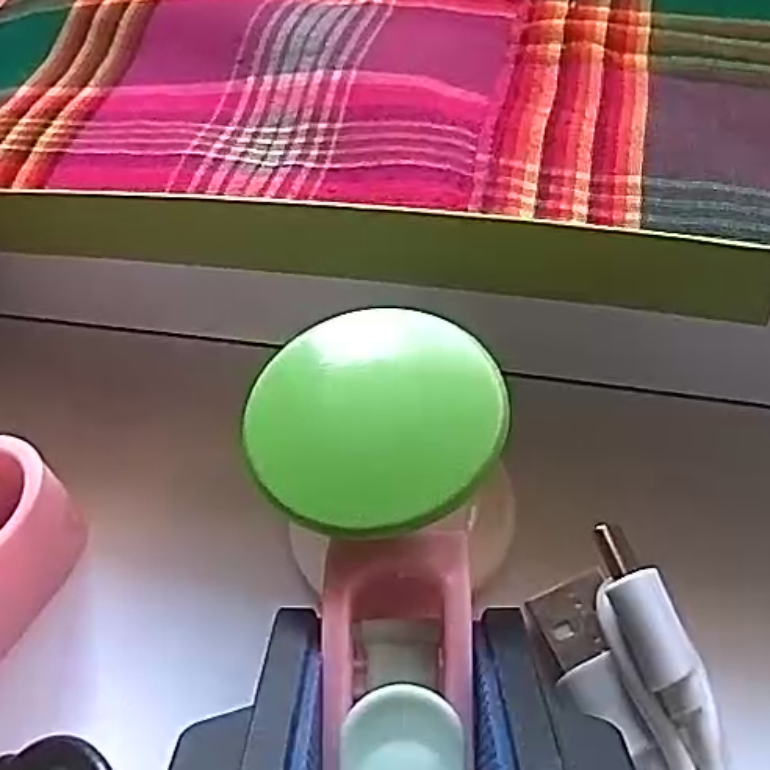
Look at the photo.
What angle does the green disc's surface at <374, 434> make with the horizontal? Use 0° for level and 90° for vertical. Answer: 3°
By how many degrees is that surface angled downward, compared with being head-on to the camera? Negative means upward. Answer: -31
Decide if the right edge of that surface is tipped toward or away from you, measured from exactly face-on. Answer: toward me
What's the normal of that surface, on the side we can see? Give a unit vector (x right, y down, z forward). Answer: x=-0.17, y=-0.55, z=-0.82
